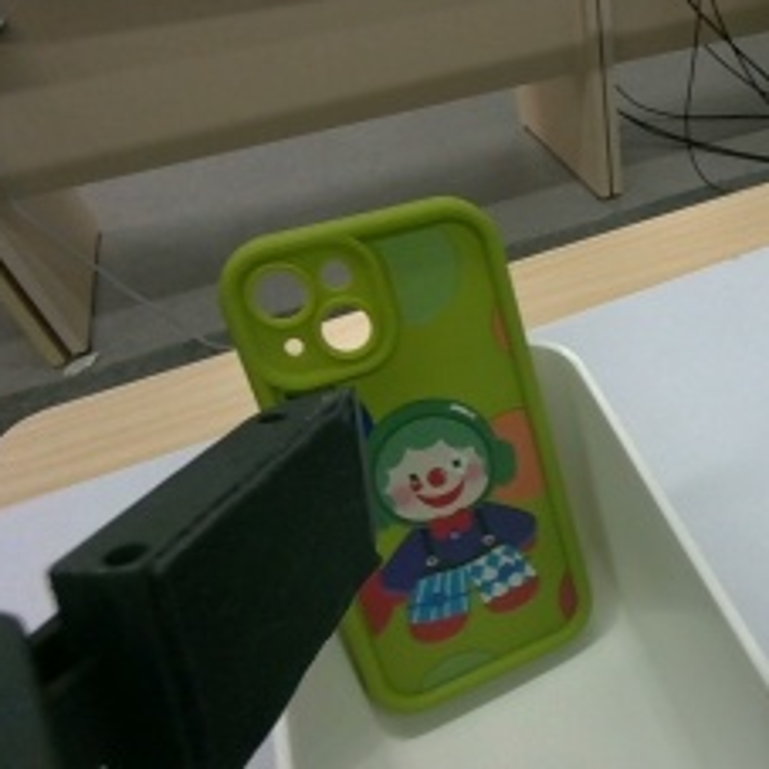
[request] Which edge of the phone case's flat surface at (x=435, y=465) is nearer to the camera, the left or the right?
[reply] the left edge
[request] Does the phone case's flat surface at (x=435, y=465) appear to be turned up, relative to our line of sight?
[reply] no
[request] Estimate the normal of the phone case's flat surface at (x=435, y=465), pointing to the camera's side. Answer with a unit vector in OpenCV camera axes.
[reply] x=0.10, y=0.24, z=-0.97
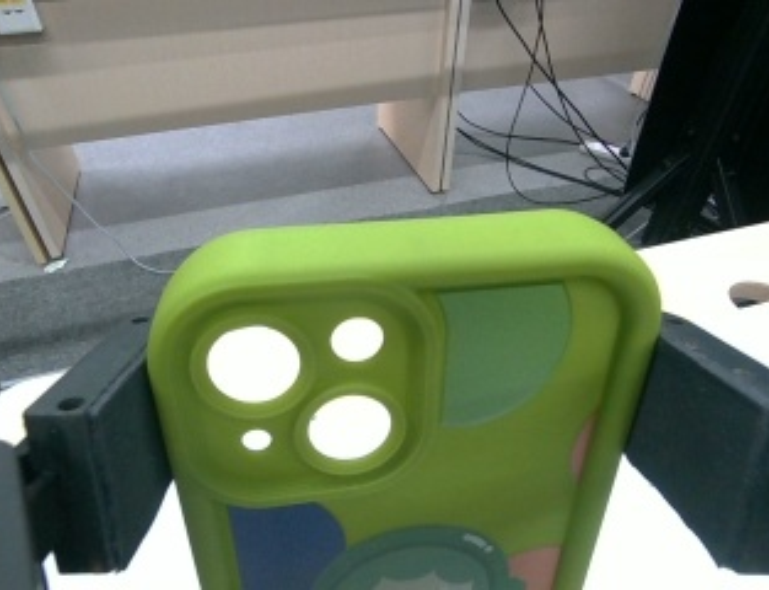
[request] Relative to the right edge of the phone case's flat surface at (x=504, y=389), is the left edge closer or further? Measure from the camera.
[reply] closer
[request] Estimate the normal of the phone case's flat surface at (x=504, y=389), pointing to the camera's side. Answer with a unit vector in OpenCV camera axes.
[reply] x=0.18, y=0.45, z=-0.88
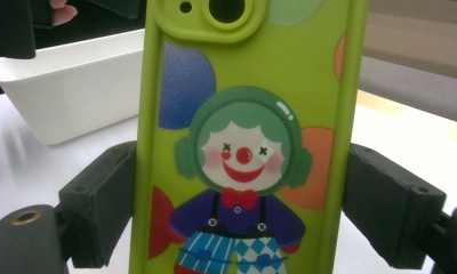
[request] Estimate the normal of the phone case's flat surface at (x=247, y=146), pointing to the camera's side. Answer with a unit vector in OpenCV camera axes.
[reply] x=0.03, y=0.10, z=-0.99
